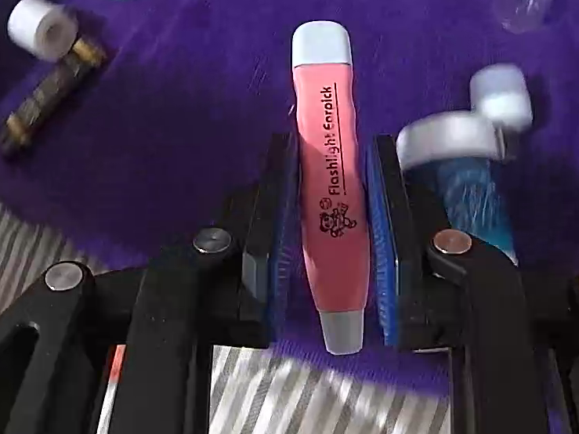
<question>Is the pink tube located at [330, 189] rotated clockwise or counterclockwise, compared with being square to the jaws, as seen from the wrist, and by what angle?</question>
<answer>5° CCW</answer>
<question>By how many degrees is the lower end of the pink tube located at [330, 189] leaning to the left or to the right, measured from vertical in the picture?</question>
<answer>4° right</answer>
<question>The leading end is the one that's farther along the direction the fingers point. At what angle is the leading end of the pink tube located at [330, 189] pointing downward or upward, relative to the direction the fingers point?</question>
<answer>50° up</answer>
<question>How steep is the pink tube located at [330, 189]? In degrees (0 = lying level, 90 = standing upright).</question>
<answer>9°</answer>
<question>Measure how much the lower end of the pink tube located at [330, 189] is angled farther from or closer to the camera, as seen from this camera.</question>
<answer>7° closer</answer>
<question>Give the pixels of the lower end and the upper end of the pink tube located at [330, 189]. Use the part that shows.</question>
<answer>[342, 354] and [320, 21]</answer>
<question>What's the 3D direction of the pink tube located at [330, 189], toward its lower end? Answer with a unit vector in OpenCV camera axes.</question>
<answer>x=0.04, y=1.00, z=-0.05</answer>
